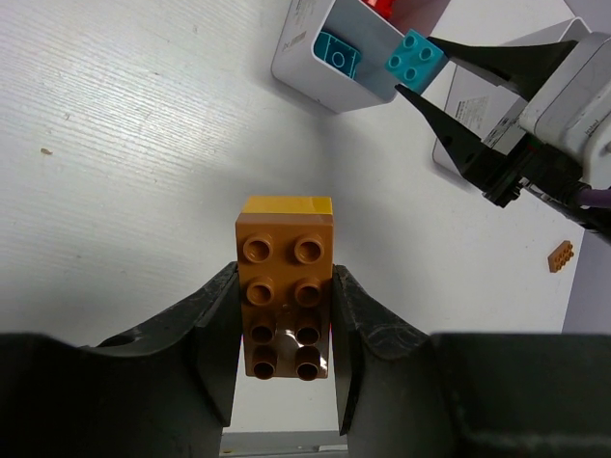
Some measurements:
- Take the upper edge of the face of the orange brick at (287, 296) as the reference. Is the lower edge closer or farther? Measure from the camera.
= Farther.
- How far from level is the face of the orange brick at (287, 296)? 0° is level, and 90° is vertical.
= 36 degrees.
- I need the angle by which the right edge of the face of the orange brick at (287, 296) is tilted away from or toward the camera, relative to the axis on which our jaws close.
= 1 degree toward the camera.
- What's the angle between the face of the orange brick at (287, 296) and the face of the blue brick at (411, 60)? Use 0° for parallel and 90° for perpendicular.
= 33 degrees.
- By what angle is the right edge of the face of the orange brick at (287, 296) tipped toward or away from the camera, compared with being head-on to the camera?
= 4 degrees toward the camera.
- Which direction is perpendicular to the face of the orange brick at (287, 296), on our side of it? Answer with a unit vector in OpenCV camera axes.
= x=-0.01, y=0.38, z=-0.92
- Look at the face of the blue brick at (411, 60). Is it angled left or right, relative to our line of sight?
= Left.
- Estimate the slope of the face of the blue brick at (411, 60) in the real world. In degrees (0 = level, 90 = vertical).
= 62 degrees.
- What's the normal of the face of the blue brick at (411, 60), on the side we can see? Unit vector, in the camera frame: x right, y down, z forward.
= x=-0.50, y=0.11, z=-0.86
